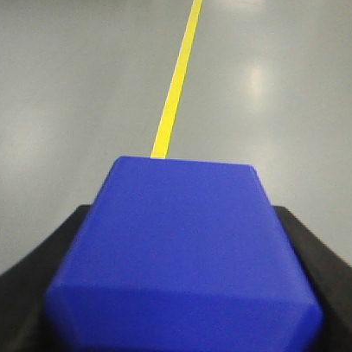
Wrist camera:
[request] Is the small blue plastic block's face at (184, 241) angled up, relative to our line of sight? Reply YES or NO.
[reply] YES
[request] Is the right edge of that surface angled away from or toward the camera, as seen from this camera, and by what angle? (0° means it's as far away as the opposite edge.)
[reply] 6 degrees away from the camera.
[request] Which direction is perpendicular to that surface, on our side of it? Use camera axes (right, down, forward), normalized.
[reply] x=0.05, y=-0.89, z=-0.45
